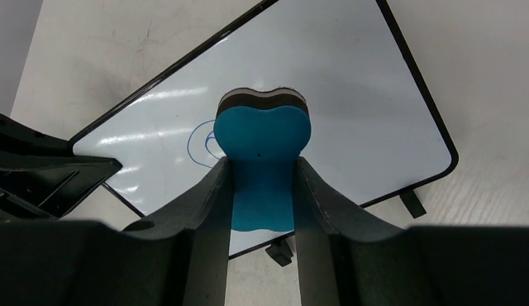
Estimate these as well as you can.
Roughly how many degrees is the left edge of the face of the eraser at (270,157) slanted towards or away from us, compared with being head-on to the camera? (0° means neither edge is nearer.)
3 degrees towards us
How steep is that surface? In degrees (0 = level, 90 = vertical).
41 degrees
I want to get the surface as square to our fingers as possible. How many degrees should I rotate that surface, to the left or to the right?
turn it 2 degrees to the left
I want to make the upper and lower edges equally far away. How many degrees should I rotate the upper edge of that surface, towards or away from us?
turn it 35 degrees away from us
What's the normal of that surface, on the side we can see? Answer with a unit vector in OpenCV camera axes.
[0.03, 0.57, -0.82]
